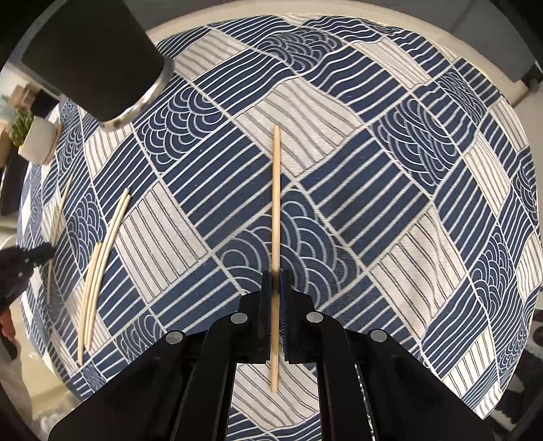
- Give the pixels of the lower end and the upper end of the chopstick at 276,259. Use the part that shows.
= 274,392 and 275,125
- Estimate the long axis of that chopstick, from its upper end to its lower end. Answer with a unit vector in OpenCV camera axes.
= [-0.01, 0.98, -0.19]
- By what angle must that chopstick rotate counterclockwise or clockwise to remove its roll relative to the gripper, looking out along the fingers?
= 0°
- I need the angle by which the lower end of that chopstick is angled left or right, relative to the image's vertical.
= 0°
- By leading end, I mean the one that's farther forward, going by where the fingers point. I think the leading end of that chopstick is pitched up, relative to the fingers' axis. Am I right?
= yep
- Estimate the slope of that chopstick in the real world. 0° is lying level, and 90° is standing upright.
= 3°
